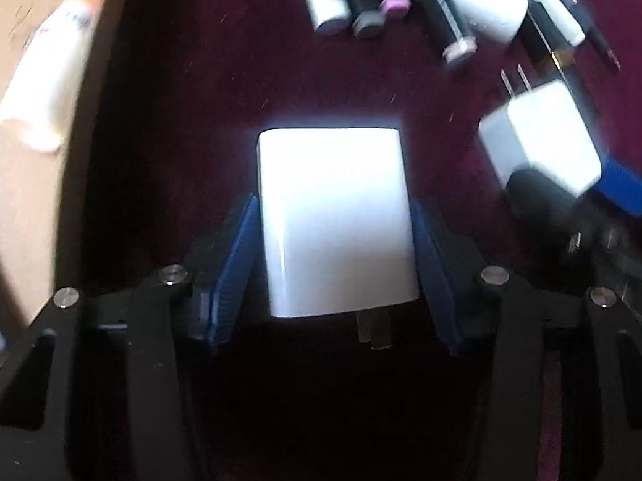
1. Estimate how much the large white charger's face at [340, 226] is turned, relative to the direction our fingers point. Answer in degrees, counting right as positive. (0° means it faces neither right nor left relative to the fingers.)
13
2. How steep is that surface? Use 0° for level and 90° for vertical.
1°.
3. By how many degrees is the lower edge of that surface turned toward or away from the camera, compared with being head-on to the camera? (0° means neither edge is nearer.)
3° toward.
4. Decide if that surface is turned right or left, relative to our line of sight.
Right.
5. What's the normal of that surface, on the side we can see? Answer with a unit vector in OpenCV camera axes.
x=0.16, y=-0.01, z=-0.99
